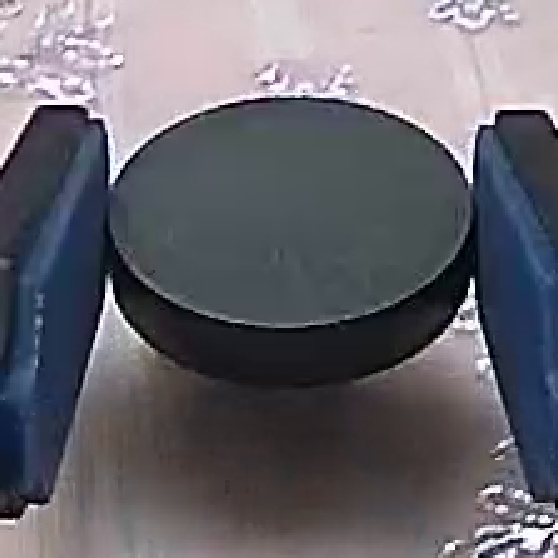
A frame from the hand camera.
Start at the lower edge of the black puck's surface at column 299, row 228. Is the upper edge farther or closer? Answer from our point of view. Farther.
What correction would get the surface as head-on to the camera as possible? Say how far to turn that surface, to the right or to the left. 0 degrees.
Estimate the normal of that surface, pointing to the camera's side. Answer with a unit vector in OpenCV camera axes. [-0.01, -0.66, -0.75]
